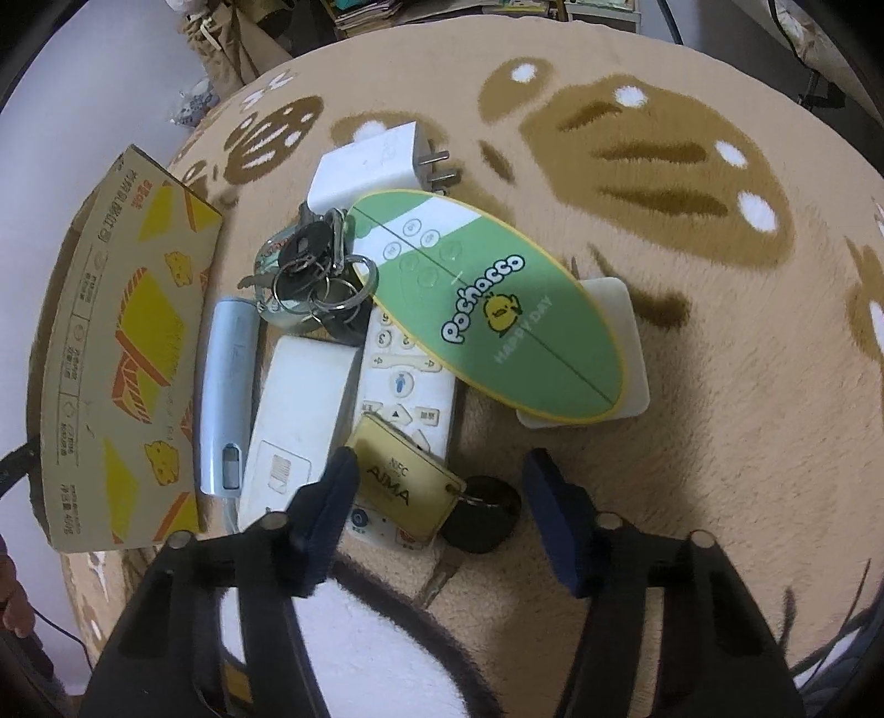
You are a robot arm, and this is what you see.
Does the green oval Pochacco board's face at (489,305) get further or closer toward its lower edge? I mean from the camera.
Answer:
Closer
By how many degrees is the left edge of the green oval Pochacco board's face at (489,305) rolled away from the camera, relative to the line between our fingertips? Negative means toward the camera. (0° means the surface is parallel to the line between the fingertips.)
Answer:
24
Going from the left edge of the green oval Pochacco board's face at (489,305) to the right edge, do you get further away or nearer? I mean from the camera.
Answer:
Nearer
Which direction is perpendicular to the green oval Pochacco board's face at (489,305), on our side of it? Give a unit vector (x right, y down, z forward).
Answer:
(-0.40, -0.21, -0.89)
